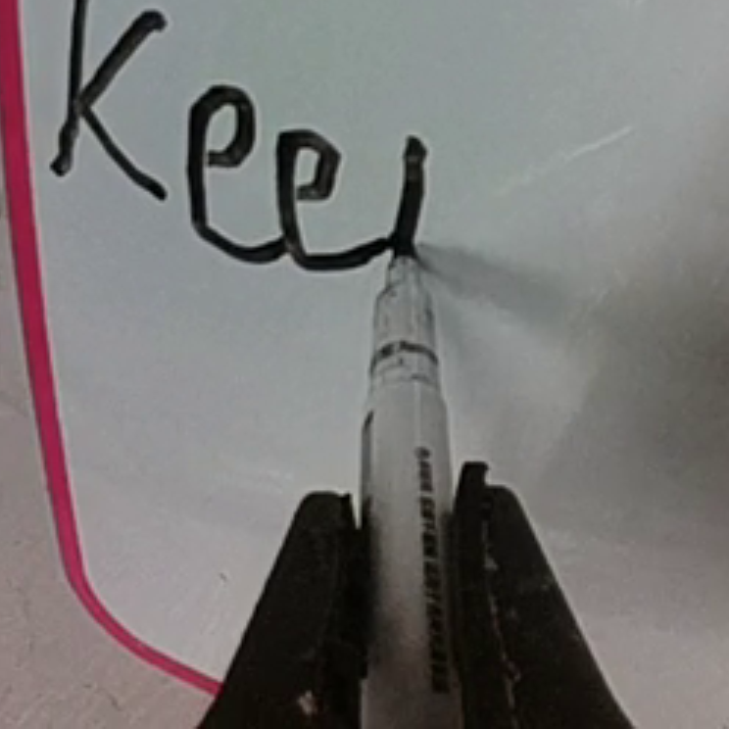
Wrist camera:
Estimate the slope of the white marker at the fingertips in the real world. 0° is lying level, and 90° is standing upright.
30°
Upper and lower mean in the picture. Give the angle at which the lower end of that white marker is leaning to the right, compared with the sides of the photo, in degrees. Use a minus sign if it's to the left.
2
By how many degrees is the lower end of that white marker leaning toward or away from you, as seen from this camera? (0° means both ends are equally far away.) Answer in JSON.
{"direction": "toward", "degrees": 52}
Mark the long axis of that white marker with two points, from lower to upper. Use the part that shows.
(416, 728) and (403, 254)
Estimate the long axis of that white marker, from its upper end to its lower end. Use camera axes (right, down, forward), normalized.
(-0.02, 0.57, -0.82)
